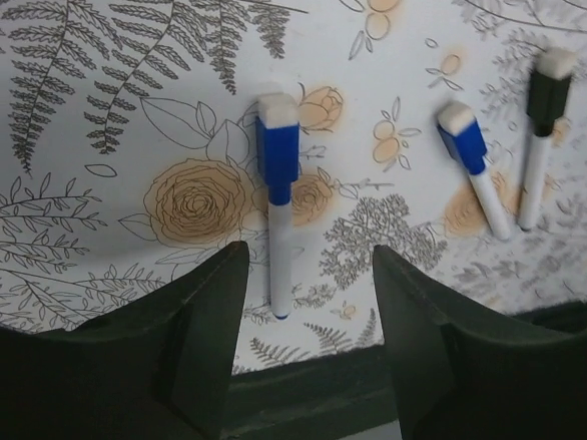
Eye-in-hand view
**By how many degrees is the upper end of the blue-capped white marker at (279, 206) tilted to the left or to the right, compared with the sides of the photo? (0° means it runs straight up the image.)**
1° to the left

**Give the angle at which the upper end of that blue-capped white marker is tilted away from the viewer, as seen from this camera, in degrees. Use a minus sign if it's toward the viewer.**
-45

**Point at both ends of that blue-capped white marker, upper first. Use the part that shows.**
(276, 93) and (282, 319)

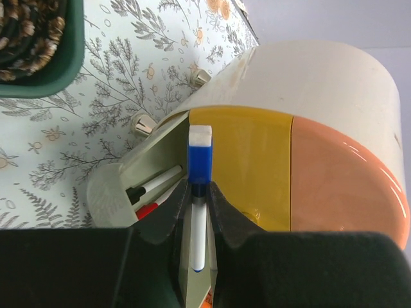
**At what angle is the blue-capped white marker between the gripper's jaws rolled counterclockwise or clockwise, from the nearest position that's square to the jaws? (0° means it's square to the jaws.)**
0°

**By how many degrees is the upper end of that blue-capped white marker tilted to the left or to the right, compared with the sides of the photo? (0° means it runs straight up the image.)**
0°

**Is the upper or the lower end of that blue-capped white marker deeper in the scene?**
The lower end

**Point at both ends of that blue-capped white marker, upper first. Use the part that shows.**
(199, 125) and (198, 272)

